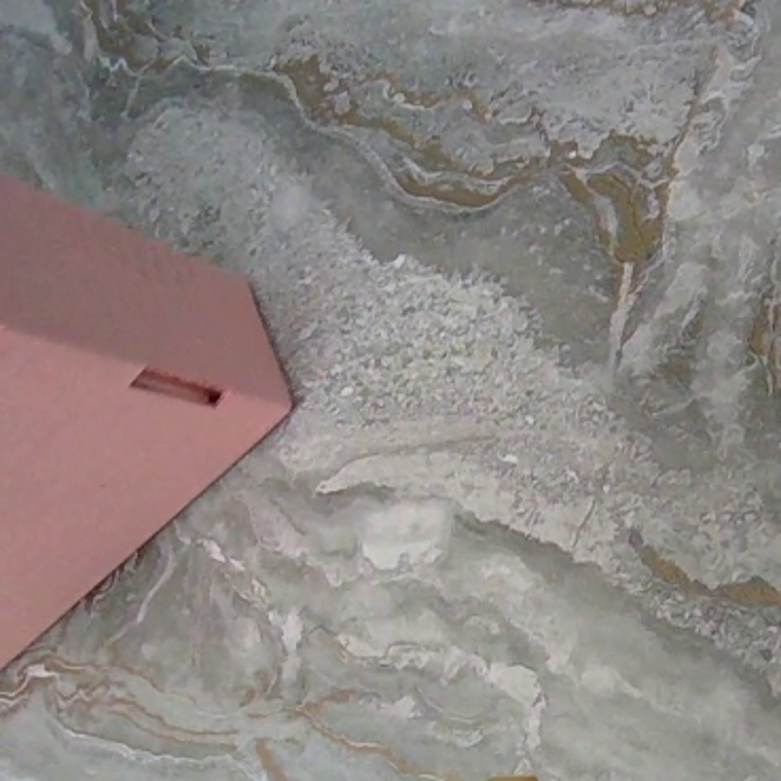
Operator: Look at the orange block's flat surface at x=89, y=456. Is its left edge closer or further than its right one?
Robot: closer
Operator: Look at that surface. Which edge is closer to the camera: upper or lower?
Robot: upper
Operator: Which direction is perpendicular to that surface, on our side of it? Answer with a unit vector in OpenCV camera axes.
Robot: [0.43, 0.76, -0.48]
